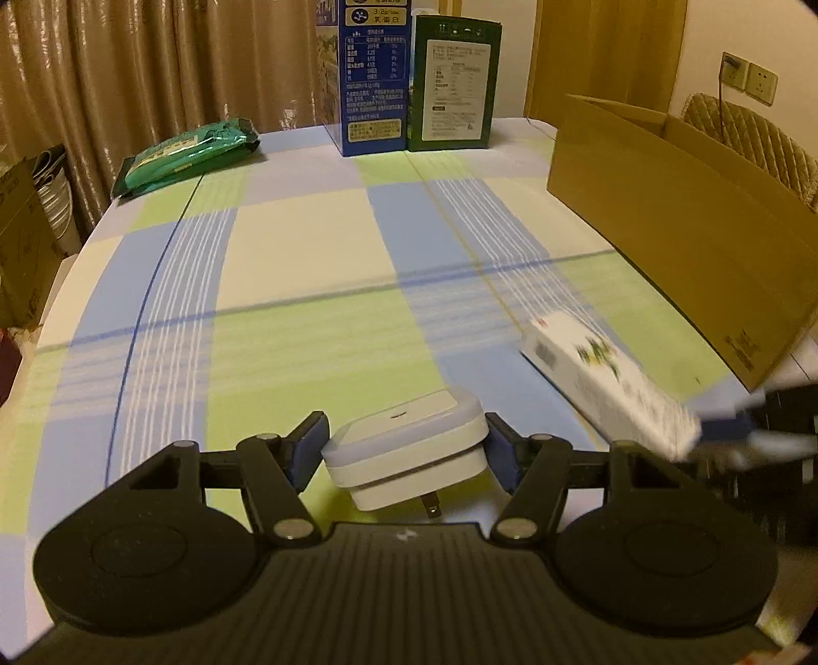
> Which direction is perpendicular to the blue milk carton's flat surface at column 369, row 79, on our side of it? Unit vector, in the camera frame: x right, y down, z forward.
(0.33, 0.70, -0.64)
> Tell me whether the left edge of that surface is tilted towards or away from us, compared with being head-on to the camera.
towards
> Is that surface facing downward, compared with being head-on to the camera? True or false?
true
